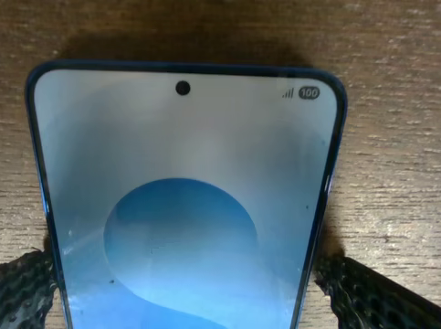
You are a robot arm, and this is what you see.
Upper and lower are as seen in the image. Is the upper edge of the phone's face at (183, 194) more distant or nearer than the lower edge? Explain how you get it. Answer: Normal (right, down, forward): x=0.06, y=0.36, z=-0.93
Result: Nearer
